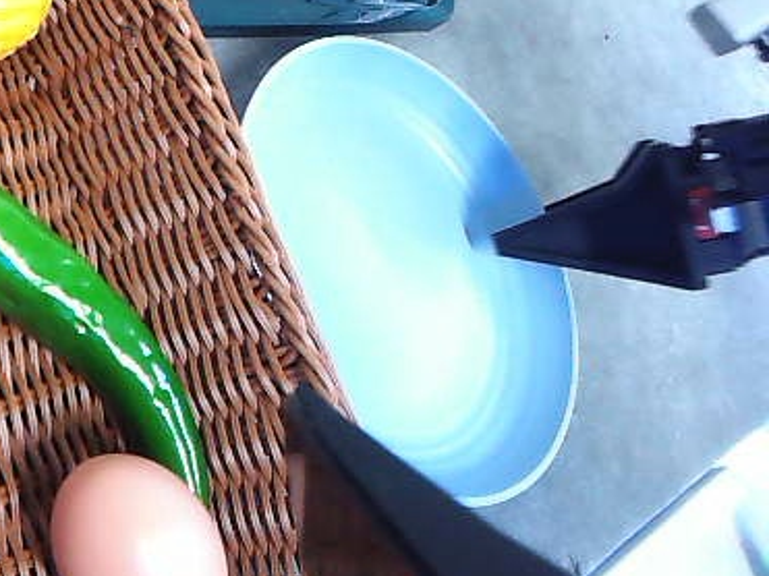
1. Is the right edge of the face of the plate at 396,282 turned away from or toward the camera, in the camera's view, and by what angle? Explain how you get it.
Normal (right, down, forward): x=0.71, y=-0.26, z=-0.66
Result: away by 48°
